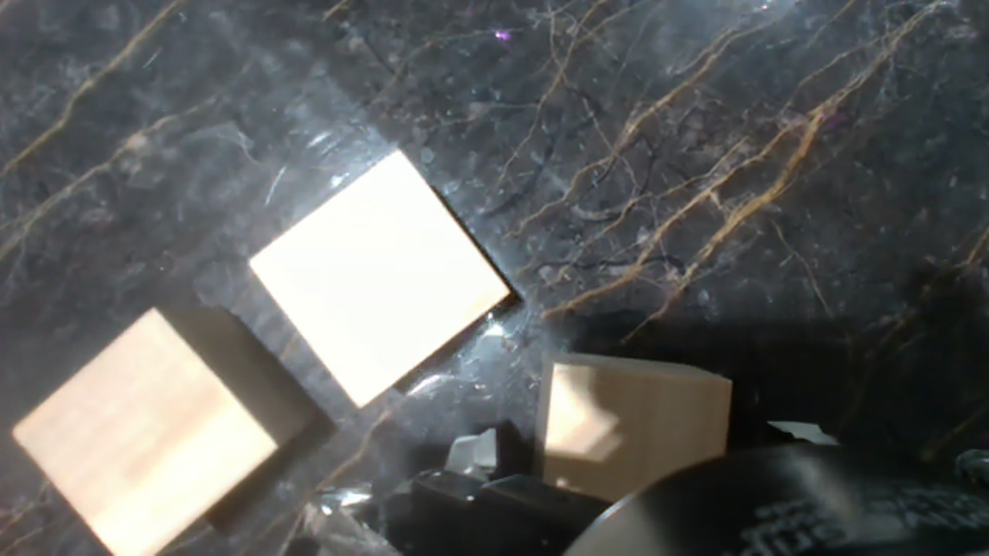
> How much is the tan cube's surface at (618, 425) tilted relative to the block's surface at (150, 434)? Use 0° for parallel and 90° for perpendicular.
4 deg.
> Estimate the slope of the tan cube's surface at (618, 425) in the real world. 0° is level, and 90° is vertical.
3 deg.
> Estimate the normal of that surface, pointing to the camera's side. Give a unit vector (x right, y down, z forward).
(-0.04, -0.02, -1.00)
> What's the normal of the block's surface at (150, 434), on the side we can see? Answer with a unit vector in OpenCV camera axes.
(0.03, -0.03, -1.00)
